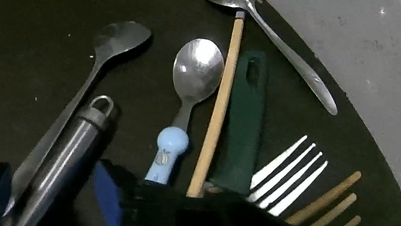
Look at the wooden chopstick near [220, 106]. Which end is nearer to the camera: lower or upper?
the lower end
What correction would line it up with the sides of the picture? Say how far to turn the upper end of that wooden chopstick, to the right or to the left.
turn it 15 degrees to the left
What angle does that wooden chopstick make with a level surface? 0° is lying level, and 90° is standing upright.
2 degrees
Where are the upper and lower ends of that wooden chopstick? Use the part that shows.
[240, 12] and [192, 197]
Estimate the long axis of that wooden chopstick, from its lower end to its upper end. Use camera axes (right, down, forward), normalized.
[0.24, -0.75, 0.62]
